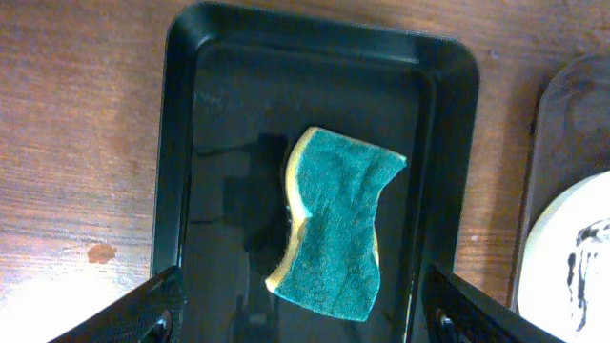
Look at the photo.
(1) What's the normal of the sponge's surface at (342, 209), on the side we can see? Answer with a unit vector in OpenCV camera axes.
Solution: x=0.10, y=0.11, z=-0.99
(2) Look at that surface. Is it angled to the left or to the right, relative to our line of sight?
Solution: Right.
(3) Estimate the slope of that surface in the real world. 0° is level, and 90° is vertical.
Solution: 3 degrees.
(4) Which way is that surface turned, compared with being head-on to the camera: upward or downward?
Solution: Down.
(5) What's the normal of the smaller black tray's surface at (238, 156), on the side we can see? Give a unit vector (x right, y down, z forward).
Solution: x=0.10, y=0.08, z=-0.99
